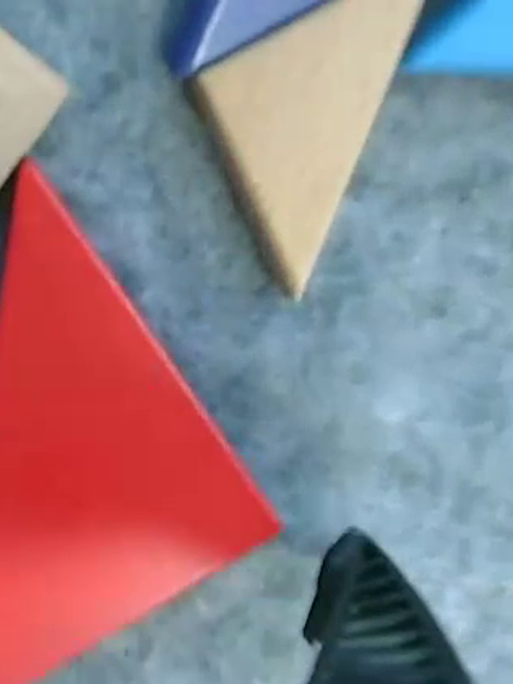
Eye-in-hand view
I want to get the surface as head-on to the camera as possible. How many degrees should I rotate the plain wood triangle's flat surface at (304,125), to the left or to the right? turn it 18 deg to the left
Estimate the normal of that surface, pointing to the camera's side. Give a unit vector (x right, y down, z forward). x=0.26, y=0.18, z=-0.95
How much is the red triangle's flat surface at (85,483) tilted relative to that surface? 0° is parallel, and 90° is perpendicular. 1 deg
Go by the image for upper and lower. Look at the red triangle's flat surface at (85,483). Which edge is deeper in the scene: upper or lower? the lower edge
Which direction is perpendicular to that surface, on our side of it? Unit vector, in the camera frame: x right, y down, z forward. x=0.27, y=0.19, z=-0.94
